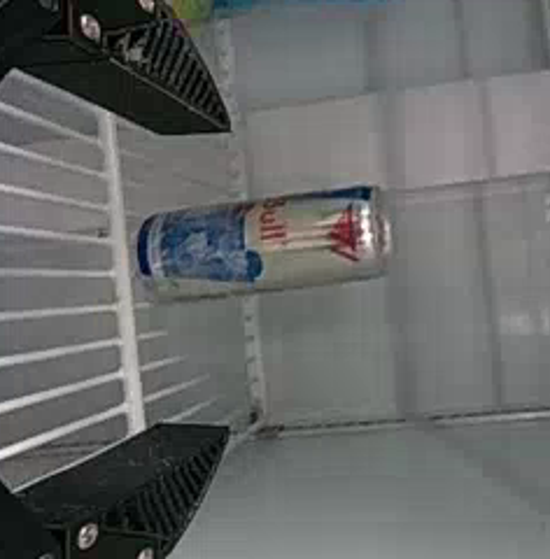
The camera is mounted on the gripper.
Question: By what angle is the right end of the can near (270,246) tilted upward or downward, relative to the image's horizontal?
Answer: 8° upward

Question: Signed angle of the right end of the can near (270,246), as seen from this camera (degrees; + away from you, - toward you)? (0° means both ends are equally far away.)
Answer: -22

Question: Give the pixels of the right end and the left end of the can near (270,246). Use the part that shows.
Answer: (389,230) and (137,264)

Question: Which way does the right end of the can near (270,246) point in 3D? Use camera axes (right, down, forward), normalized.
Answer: (0.93, -0.12, -0.36)

